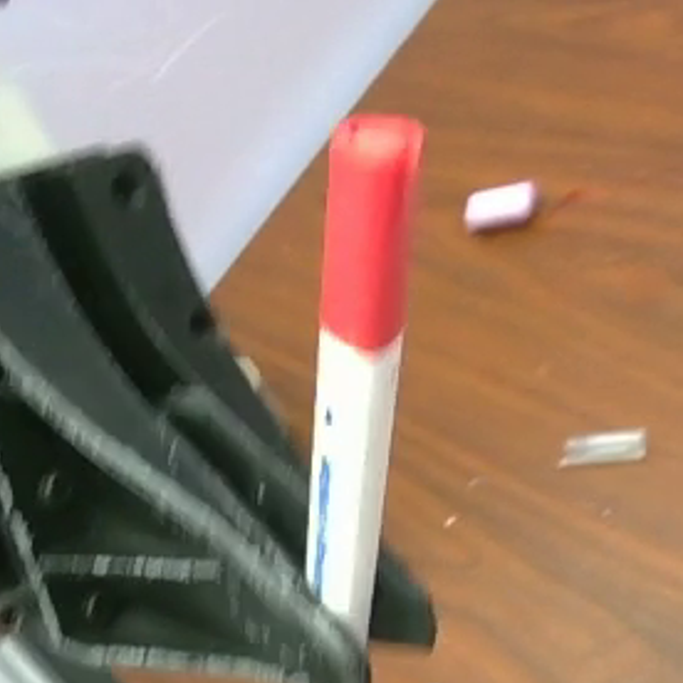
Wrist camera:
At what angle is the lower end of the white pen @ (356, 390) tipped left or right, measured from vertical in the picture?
4° left.
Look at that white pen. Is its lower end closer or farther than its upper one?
Farther.
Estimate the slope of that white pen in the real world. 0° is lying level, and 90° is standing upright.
54°.
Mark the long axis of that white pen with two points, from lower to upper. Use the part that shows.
(337, 637) and (377, 116)
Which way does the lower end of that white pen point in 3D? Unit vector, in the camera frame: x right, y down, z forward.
[-0.05, 0.88, 0.48]
